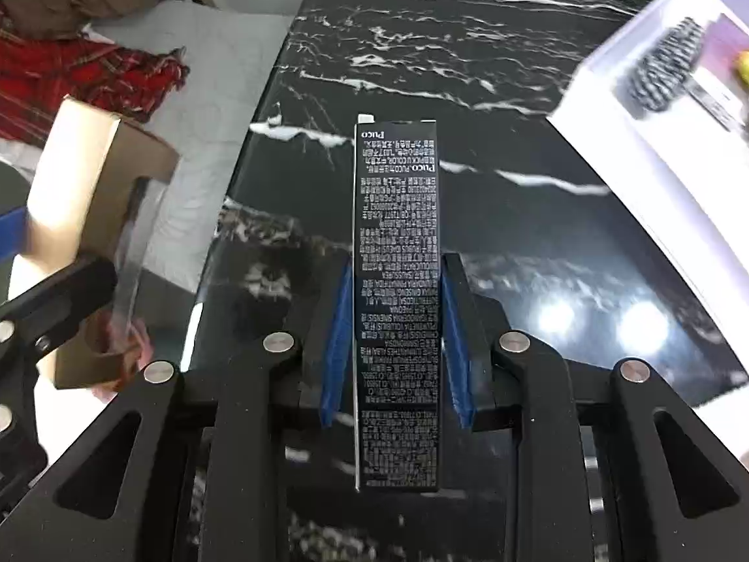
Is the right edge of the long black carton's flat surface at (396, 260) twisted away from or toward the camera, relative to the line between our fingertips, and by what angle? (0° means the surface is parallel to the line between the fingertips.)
3 deg toward

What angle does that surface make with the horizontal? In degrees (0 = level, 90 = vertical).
7 deg

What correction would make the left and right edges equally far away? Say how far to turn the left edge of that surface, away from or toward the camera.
turn it 3 deg toward the camera

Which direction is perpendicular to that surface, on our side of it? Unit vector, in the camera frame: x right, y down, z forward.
(-0.10, 0.04, -0.99)

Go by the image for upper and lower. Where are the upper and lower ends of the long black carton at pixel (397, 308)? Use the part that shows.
(398, 120) and (395, 492)

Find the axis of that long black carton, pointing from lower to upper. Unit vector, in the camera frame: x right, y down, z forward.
(0.01, -1.00, -0.06)

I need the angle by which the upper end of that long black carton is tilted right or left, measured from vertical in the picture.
0 deg

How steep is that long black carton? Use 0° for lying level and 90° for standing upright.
7 deg

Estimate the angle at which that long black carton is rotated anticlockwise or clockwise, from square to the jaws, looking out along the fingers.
0 deg

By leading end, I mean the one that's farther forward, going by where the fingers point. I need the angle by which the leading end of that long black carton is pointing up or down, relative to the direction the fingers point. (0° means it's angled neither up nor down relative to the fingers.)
61 deg up

